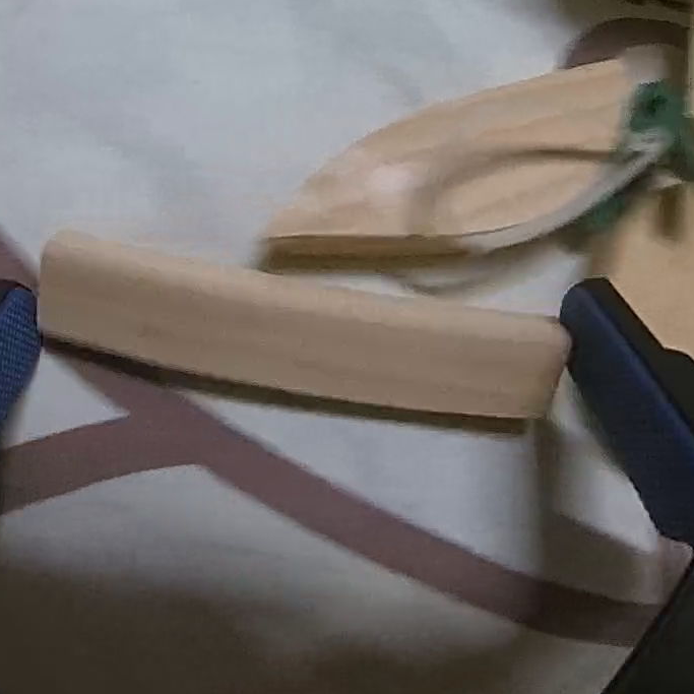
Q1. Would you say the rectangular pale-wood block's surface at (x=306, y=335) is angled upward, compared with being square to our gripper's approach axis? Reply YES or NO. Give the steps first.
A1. Normal (right, down, forward): [0.06, 0.43, -0.90]
Fingers: [-0.09, -0.60, 0.79]
Result: YES

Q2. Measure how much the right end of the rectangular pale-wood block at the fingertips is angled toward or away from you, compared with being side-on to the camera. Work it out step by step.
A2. Ends: right (x=564, y=372); left (x=37, y=276)
Axis, left to right (right, down, forward): [0.98, 0.17, 0.14]
Result: 5 degrees away from me

